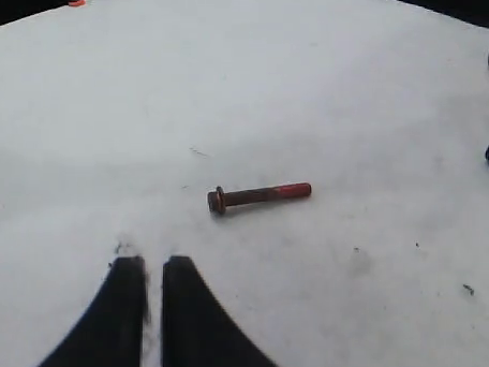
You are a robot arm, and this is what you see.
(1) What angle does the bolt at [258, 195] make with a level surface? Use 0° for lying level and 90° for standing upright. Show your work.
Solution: Ends: left [208, 202]; right [311, 188]
Axis, right to left (right, down, forward): x=-0.98, y=0.14, z=-0.16
Up: x=0.00, y=-0.75, z=-0.66
Result: 0°
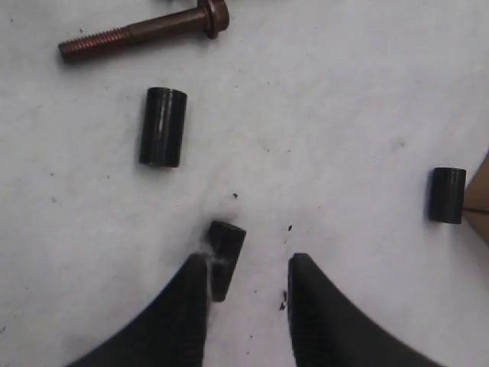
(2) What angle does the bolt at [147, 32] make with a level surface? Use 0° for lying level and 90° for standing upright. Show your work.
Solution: Ends: right [228, 13]; left [60, 52]
Axis, left to right (right, down, forward): x=0.88, y=-0.36, z=0.30
Up: x=0.37, y=0.10, z=-0.92
Result: 1°
